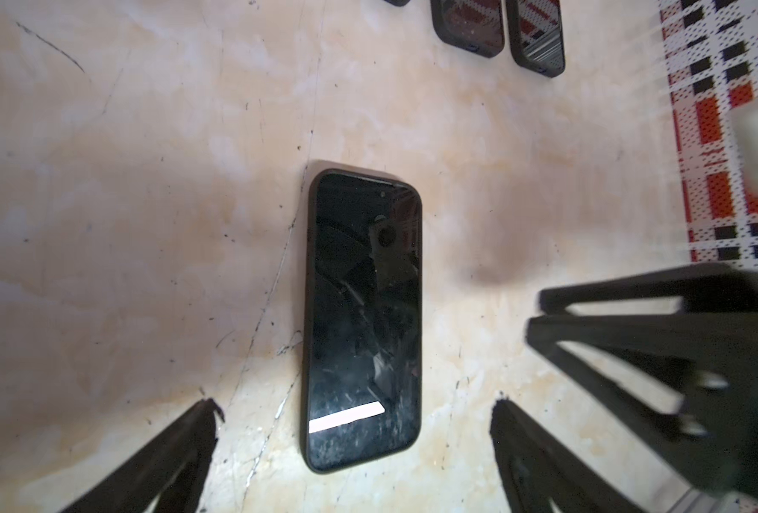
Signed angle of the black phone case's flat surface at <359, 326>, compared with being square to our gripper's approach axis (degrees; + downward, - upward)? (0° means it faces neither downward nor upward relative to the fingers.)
-31
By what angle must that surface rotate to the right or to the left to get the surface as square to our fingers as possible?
turn it 30 degrees to the left
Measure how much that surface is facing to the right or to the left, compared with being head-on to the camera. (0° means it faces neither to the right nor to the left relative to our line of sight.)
28 degrees to the right
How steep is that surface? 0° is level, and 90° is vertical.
1 degree
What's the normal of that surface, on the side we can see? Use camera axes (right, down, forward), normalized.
x=0.53, y=-0.06, z=-0.85
